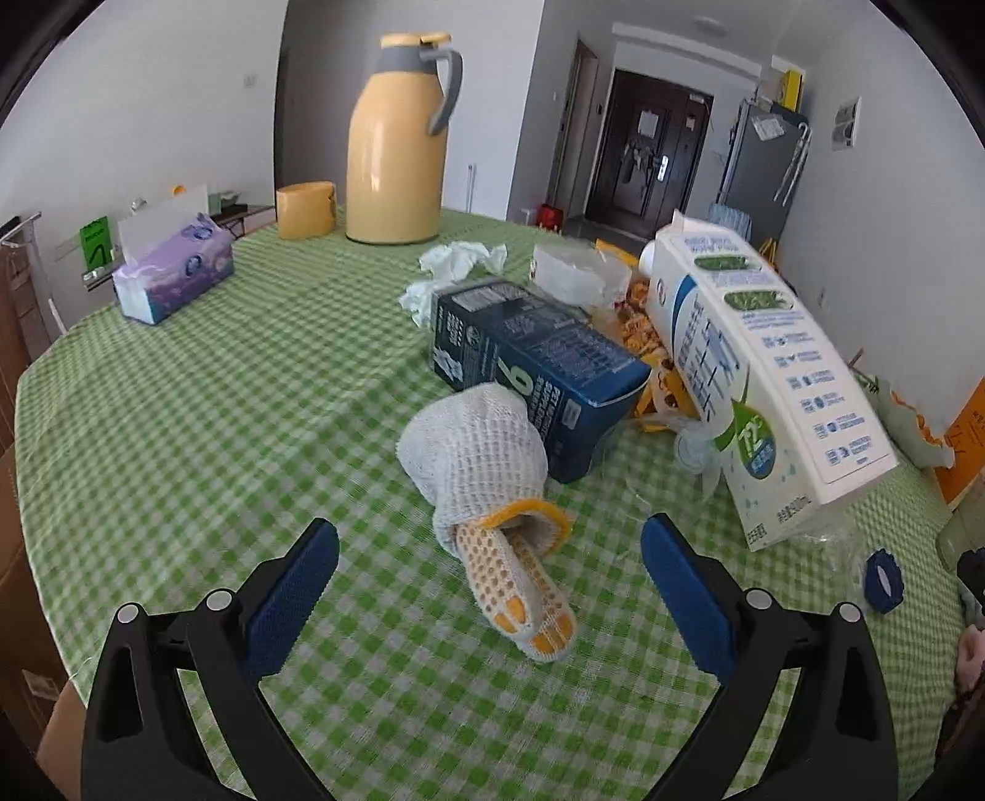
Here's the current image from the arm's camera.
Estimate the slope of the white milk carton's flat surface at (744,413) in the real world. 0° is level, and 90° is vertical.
76°
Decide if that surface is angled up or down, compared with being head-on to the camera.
Down
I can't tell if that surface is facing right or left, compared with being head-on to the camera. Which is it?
Left
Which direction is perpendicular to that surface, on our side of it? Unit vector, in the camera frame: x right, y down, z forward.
[-0.99, 0.15, 0.01]
